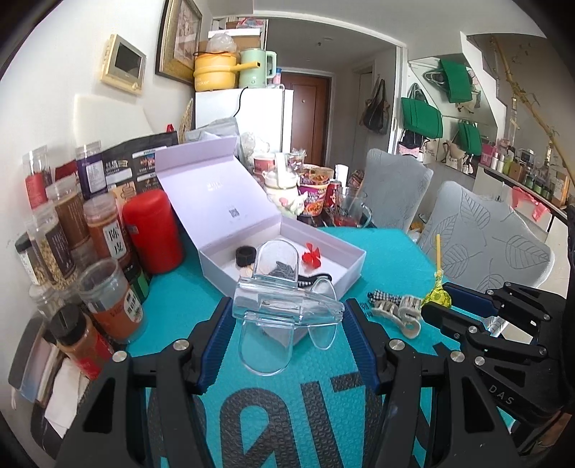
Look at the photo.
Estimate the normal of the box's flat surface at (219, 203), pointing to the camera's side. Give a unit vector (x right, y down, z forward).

x=0.44, y=-0.53, z=-0.72

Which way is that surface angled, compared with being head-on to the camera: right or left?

Right

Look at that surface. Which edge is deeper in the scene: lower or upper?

Upper

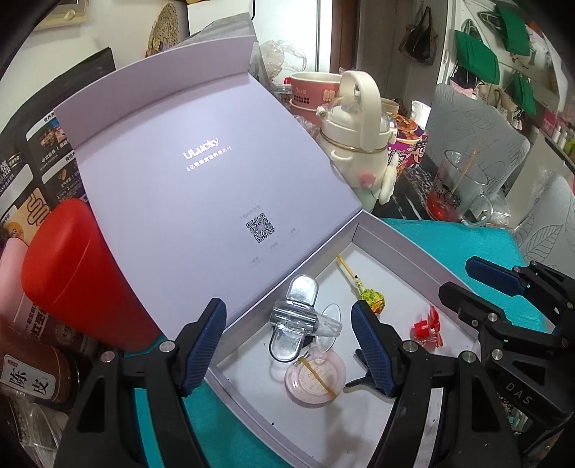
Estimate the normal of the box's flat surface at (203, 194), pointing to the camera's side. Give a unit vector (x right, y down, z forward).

x=0.36, y=-0.24, z=-0.90

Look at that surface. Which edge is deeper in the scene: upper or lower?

Upper

